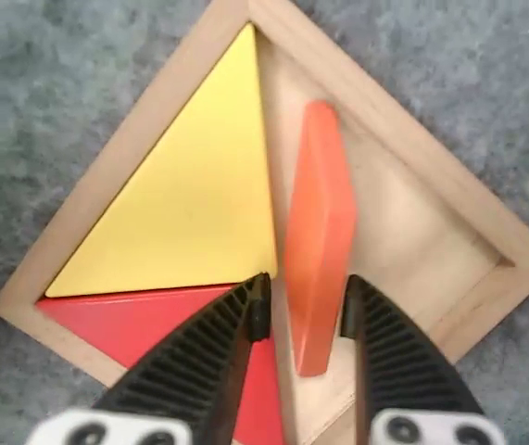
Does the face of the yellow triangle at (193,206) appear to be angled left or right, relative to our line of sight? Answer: Left
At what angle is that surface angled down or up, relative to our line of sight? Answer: 14° down
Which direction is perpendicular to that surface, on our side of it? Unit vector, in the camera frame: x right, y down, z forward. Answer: (-0.08, 0.26, -0.96)
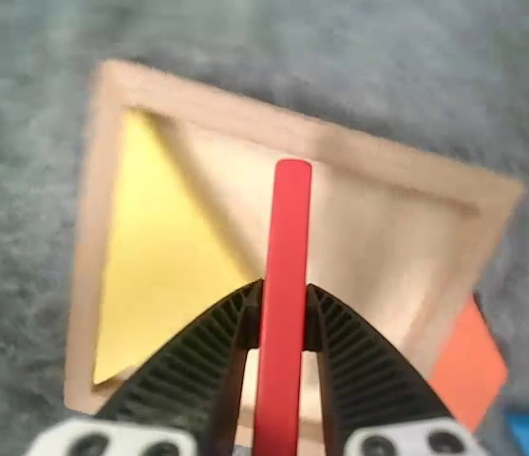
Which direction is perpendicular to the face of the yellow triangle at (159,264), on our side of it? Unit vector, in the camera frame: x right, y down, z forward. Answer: (-0.18, 0.33, -0.93)
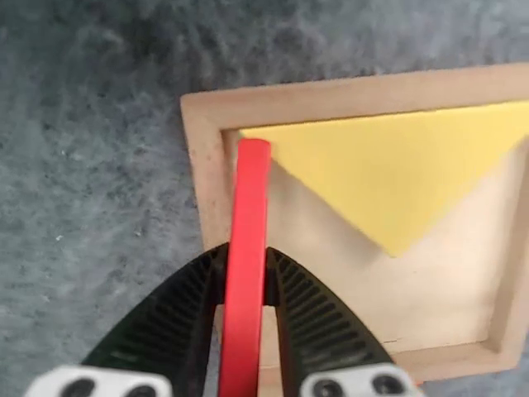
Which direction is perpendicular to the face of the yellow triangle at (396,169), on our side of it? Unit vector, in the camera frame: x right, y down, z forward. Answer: (0.12, 0.37, -0.92)
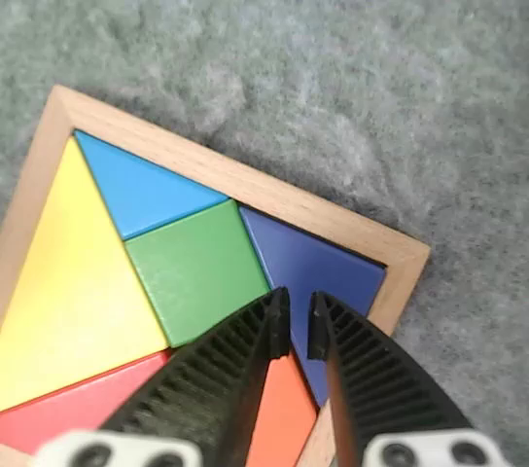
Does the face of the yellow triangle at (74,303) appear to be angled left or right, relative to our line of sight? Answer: Left
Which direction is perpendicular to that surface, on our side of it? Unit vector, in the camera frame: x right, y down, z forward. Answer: (-0.15, 0.12, -0.98)
